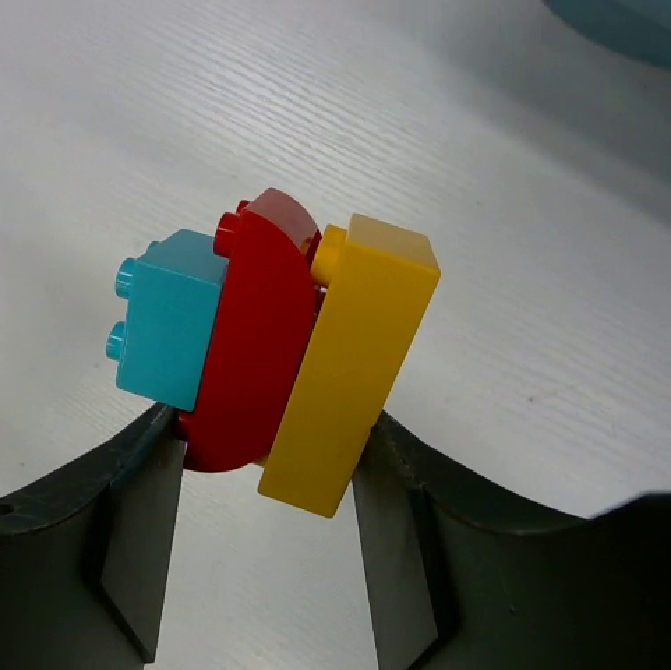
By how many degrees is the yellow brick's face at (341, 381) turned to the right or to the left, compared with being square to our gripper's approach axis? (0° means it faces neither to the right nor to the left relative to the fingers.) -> left by 6 deg
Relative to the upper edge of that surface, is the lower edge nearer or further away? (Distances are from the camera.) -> further away
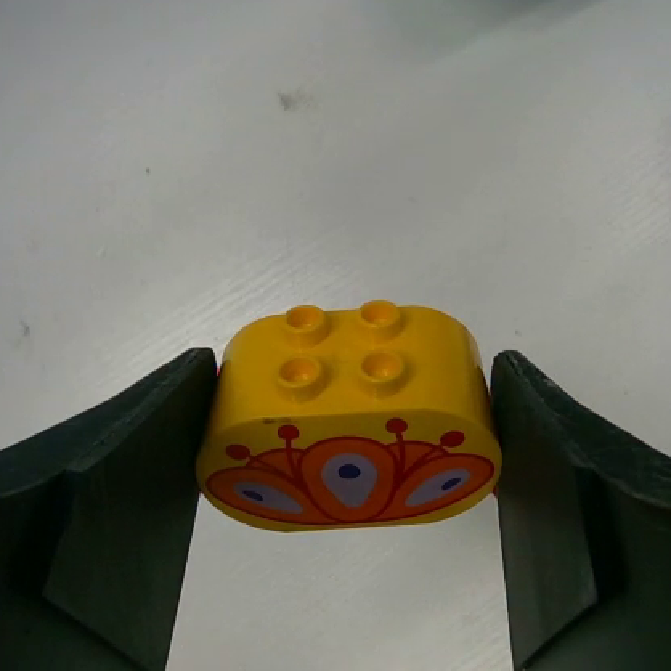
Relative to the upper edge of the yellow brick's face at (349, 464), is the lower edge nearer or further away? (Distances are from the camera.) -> further away
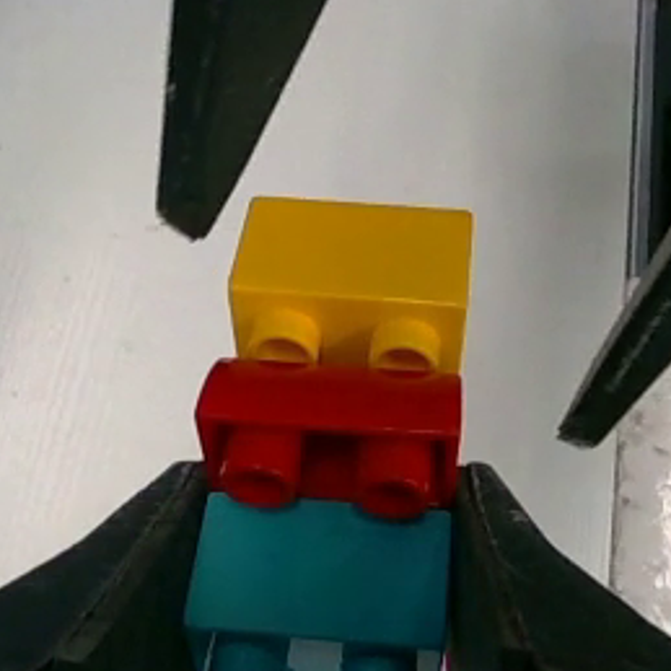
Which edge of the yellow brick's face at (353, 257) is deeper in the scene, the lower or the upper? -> upper
